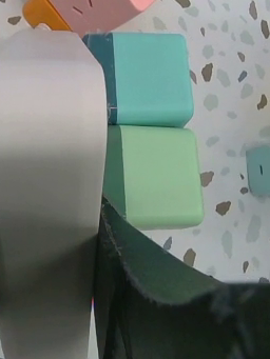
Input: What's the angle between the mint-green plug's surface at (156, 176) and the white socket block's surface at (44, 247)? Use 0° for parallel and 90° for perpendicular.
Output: 51°
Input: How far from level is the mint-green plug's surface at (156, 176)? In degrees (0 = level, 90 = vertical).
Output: 20°
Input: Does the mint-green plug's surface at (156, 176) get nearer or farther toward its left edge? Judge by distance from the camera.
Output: nearer
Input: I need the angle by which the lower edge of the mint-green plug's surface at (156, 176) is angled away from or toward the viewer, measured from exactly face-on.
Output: 11° toward
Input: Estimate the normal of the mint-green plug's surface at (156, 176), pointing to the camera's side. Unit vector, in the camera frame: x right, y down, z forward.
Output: [0.29, -0.17, -0.94]
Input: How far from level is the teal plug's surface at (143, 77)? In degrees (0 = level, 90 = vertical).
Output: 24°
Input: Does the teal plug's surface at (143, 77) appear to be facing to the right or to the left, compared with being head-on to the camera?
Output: right
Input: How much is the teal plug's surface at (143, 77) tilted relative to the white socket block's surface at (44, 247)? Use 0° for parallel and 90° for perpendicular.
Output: 50°
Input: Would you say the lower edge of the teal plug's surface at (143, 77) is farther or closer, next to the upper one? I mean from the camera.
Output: closer
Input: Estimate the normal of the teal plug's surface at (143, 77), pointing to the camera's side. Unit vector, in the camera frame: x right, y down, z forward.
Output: [0.23, -0.17, -0.96]
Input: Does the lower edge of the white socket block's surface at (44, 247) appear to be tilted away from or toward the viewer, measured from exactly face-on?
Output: away
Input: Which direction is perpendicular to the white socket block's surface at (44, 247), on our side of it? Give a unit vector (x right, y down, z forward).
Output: [0.18, 0.65, -0.73]
